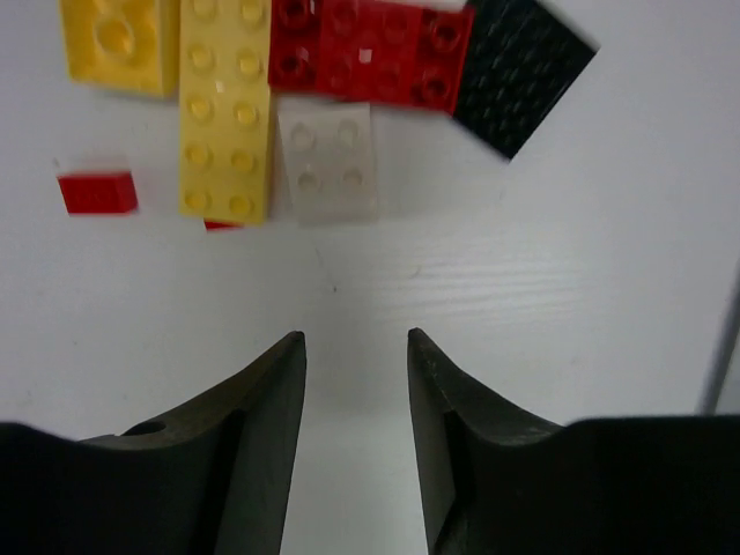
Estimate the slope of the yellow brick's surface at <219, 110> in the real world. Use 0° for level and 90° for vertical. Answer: 9 degrees.
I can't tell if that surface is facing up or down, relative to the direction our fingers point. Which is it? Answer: Up.
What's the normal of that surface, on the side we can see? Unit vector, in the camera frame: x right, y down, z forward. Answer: [0.13, 0.39, -0.91]
